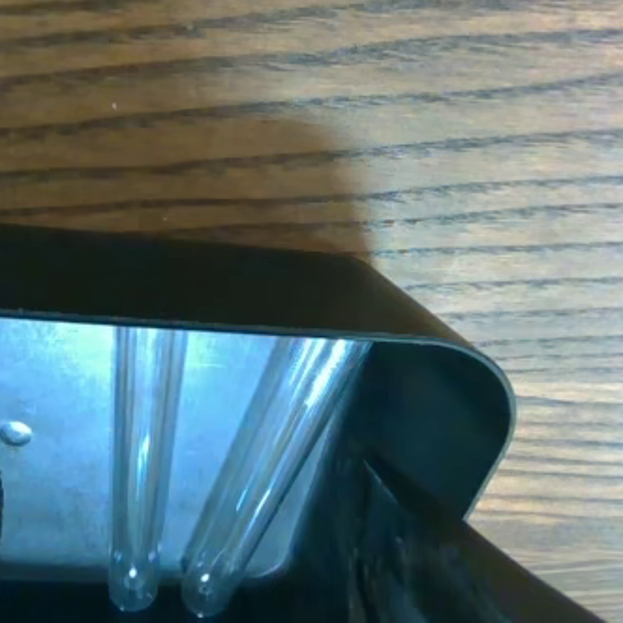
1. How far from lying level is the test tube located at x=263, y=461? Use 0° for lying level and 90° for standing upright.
0 deg
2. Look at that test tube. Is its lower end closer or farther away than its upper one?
Farther away
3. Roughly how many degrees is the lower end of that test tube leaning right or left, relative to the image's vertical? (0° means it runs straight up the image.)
26 deg left
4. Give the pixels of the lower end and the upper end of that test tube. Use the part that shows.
x=190, y=610 and x=330, y=324
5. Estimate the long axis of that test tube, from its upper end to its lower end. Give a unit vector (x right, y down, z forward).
x=-0.38, y=0.83, z=0.41
